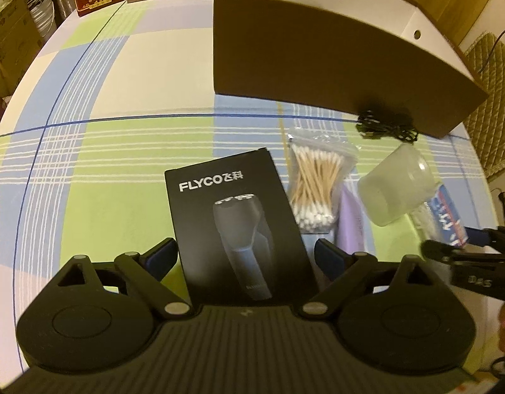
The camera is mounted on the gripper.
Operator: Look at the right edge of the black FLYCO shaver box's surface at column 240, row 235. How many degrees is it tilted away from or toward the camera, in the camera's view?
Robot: Away from the camera by 3°
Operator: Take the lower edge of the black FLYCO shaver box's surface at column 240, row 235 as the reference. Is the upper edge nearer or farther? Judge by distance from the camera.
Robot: Farther
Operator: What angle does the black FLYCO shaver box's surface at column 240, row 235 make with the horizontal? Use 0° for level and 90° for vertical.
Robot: 3°
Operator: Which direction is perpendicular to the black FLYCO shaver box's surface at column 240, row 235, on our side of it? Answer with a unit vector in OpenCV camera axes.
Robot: [0.10, -0.36, -0.93]
